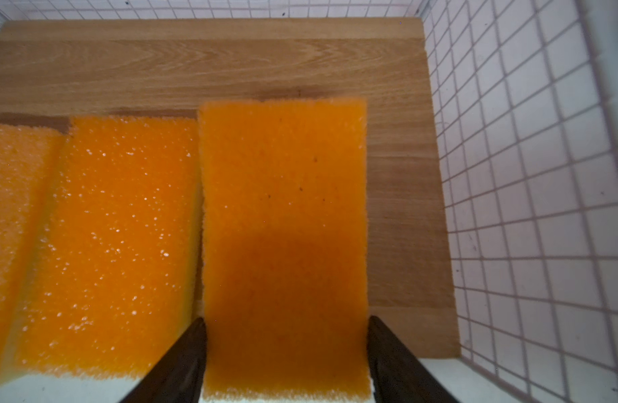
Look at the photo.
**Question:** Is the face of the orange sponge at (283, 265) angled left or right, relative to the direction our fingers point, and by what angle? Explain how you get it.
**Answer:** Normal (right, down, forward): x=0.09, y=0.00, z=-1.00
Fingers: x=-0.11, y=-0.45, z=0.88
Result: 2 deg left

